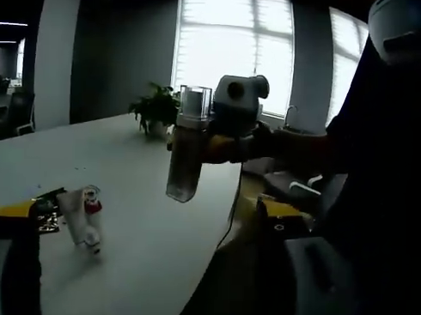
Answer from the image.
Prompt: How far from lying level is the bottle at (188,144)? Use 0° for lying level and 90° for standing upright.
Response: 84 deg

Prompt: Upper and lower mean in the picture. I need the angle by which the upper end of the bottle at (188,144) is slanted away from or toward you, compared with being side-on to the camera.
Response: 15 deg toward me

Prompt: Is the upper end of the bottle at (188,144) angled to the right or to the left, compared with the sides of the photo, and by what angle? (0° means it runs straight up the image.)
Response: 10 deg to the right

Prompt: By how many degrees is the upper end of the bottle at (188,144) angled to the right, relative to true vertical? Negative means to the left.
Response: 0

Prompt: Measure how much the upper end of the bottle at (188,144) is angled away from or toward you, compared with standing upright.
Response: 6 deg away from me

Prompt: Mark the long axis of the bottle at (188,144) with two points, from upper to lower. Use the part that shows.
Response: (197,86) and (177,201)

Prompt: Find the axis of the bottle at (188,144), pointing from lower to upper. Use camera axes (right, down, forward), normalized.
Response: (0.19, -0.94, -0.28)

